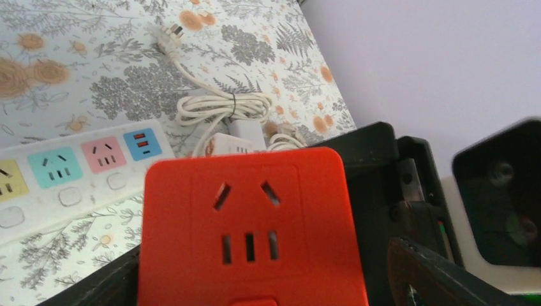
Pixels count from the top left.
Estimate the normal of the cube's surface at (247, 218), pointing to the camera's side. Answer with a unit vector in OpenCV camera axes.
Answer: x=0.09, y=-0.31, z=-0.95
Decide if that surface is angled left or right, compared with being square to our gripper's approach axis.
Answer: Right.
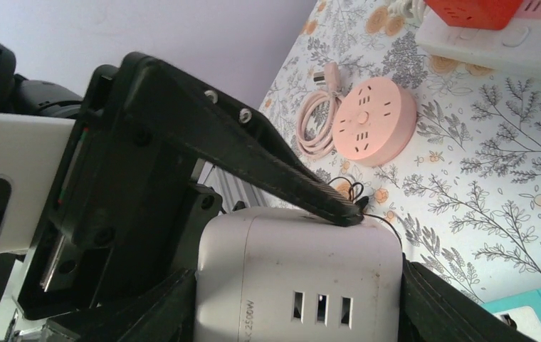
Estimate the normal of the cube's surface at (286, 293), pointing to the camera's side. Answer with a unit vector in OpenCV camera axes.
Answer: x=-0.19, y=-0.13, z=-0.97
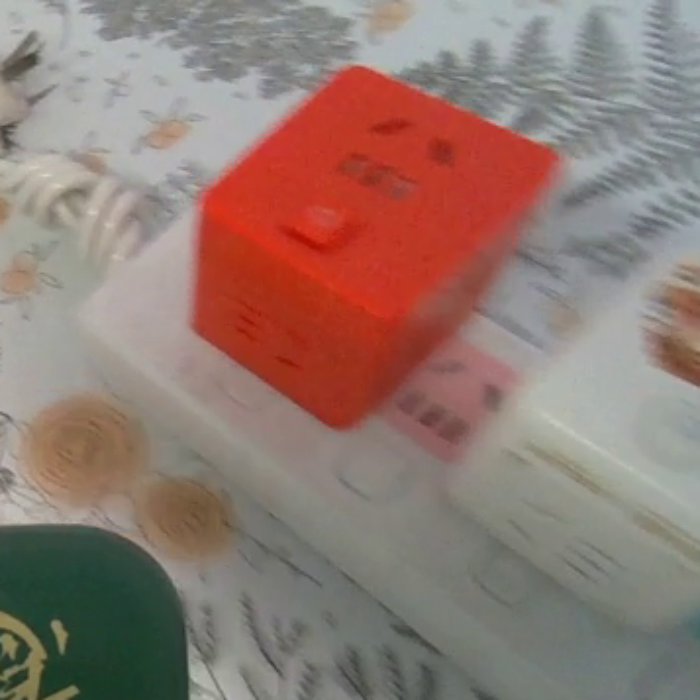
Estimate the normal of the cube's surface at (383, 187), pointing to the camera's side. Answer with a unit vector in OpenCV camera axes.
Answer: x=0.17, y=-0.50, z=-0.85
